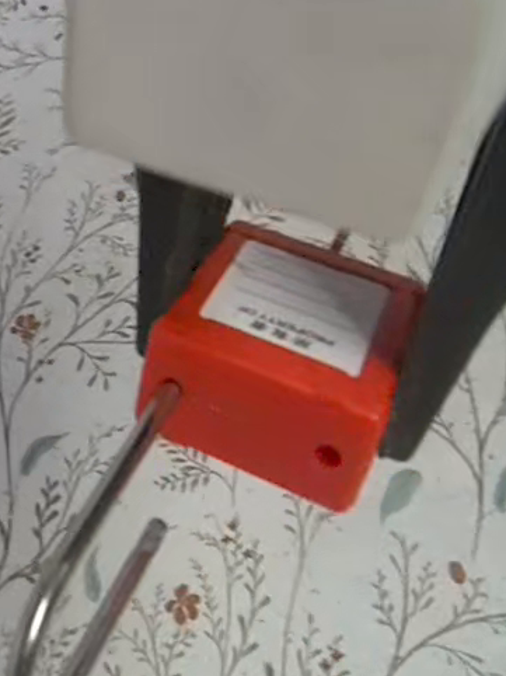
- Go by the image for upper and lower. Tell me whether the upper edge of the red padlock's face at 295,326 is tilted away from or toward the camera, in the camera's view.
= Away
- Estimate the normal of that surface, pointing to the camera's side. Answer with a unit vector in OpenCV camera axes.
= (0.20, -0.79, -0.58)
